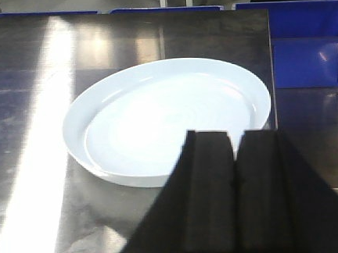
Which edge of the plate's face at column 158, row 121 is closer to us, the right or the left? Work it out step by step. Normal (right, down, forward): x=-0.14, y=-0.76, z=-0.63
Result: Right
